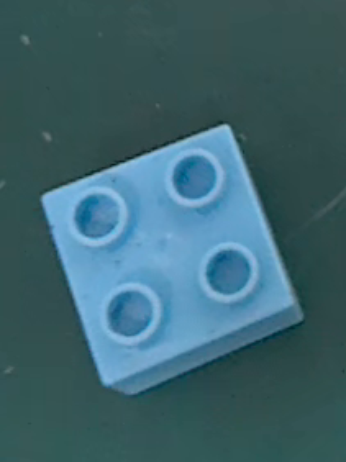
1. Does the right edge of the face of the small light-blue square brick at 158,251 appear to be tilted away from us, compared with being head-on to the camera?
no
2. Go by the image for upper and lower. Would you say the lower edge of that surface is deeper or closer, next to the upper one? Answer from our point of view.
closer
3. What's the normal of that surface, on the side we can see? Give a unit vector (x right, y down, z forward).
(-0.23, -0.27, -0.94)
